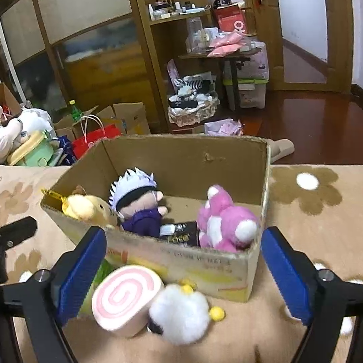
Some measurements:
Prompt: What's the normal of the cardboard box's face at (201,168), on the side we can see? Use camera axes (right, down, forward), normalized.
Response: (-0.36, 0.64, -0.68)

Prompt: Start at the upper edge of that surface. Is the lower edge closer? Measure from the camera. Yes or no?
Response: No.

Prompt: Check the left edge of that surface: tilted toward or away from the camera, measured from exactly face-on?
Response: Away from the camera.

